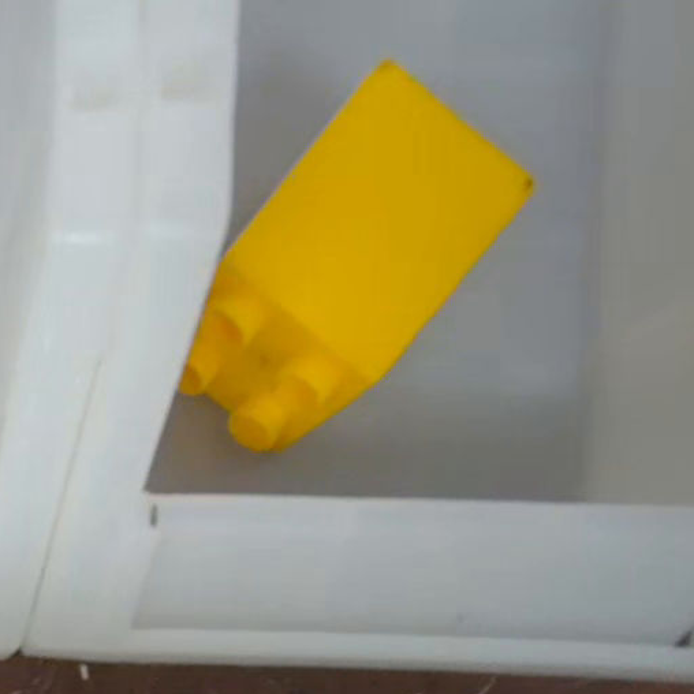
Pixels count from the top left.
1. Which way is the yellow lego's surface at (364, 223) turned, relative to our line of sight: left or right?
Right.
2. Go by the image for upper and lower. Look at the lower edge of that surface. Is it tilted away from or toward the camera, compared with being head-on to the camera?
Toward the camera.
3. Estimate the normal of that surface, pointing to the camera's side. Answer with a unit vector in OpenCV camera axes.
[0.44, -0.37, -0.82]
